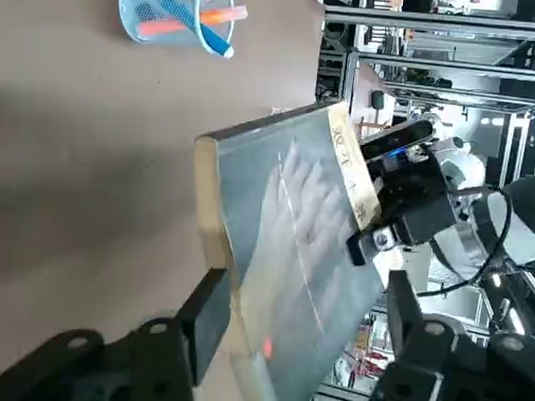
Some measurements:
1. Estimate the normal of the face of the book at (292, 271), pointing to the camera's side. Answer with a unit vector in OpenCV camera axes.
[0.82, -0.09, -0.57]
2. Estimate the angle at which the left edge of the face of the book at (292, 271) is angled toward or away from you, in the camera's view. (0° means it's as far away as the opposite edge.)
58° toward
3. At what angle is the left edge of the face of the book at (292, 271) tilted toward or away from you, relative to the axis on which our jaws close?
65° toward
